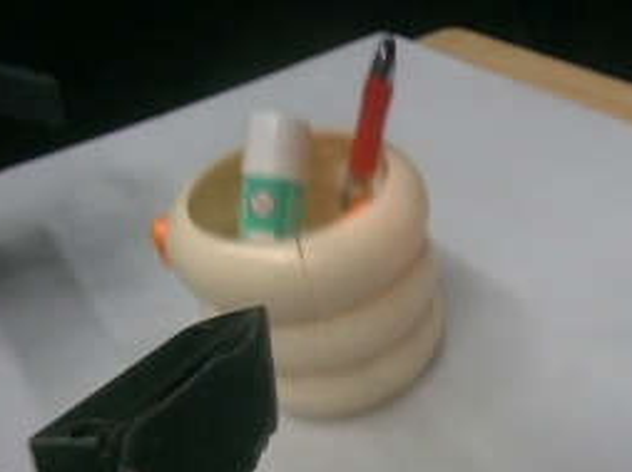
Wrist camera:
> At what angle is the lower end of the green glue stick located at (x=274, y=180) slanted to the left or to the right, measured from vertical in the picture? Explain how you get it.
Ends: lower (x=266, y=244); upper (x=281, y=114)
Result: 7 degrees left
